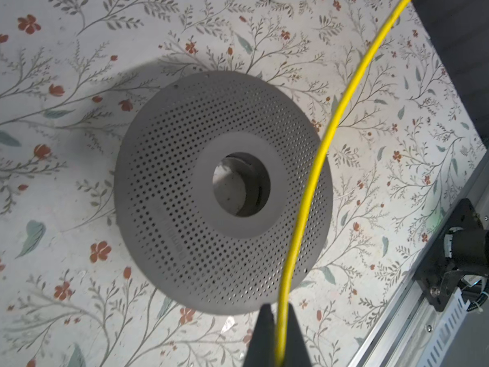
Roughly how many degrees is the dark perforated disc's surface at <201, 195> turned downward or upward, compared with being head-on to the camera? 6 degrees up.
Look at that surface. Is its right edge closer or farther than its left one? Farther.
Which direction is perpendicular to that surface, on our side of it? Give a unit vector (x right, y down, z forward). [0.37, -0.14, -0.92]
